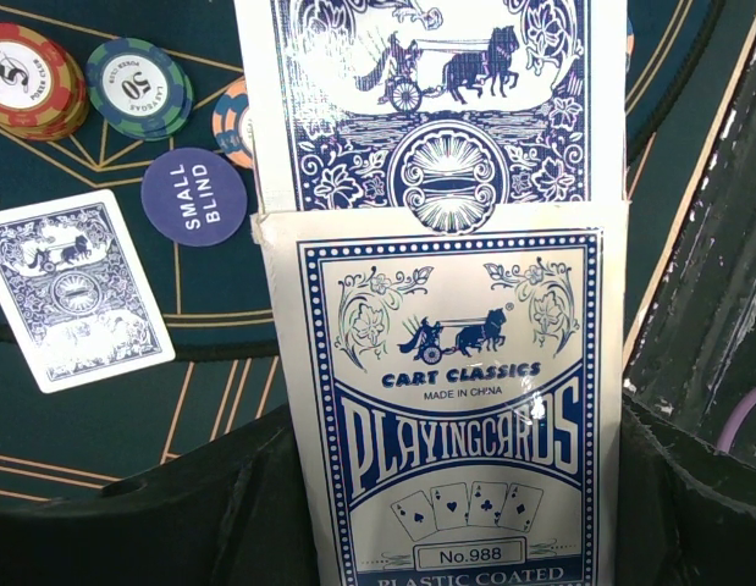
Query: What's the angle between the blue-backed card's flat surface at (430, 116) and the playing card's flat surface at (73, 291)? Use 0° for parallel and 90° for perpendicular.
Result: 3 degrees
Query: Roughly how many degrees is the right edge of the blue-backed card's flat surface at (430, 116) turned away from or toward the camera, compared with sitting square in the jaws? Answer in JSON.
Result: {"direction": "away", "degrees": 8}
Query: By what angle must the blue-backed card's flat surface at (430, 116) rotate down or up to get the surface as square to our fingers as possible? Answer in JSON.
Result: {"turn": "down", "degrees": 37}
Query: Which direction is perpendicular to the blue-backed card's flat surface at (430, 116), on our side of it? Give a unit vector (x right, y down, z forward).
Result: (-0.07, 0.18, -0.98)
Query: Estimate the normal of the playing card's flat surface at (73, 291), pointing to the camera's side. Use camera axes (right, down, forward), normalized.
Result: (-0.03, 0.19, -0.98)
